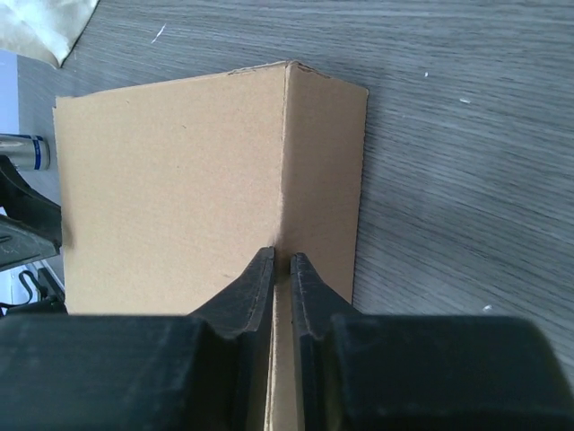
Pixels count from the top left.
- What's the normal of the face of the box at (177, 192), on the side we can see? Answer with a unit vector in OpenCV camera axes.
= [-0.64, 0.09, -0.76]
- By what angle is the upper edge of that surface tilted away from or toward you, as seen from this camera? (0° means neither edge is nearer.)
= toward by 5°
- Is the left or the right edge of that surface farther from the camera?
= left
